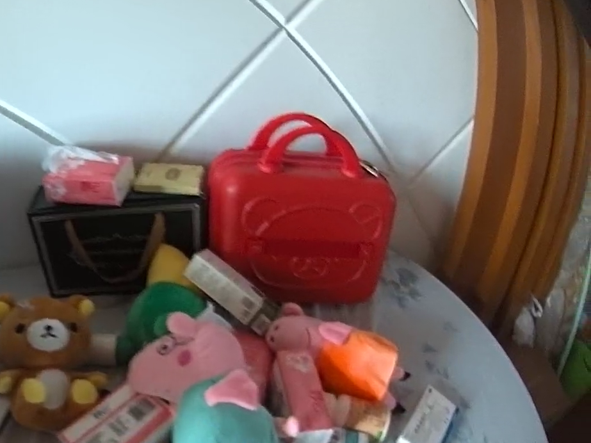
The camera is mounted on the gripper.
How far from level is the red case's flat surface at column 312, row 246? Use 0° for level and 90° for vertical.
86°.
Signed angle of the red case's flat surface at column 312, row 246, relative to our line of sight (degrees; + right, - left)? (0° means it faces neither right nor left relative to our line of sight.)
19
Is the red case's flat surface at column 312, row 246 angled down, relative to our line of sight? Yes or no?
Yes.
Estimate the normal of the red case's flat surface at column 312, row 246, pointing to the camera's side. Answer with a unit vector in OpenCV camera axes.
[0.26, 0.42, -0.87]
